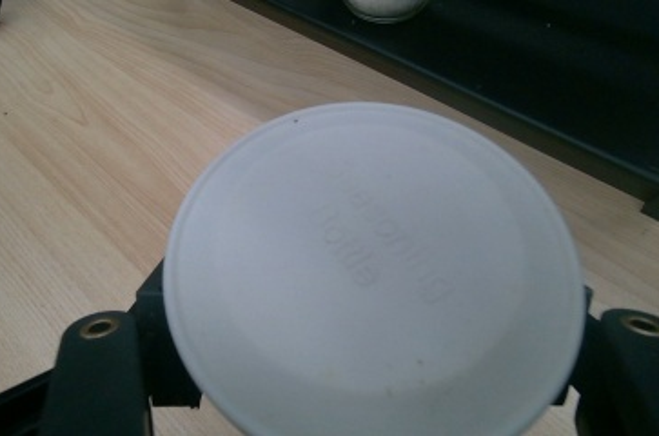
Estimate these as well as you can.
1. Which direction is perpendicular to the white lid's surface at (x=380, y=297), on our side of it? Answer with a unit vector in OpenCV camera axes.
x=0.02, y=-0.49, z=-0.87
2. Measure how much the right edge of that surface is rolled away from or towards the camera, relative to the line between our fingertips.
3° towards
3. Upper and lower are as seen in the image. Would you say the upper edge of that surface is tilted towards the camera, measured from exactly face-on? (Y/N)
N
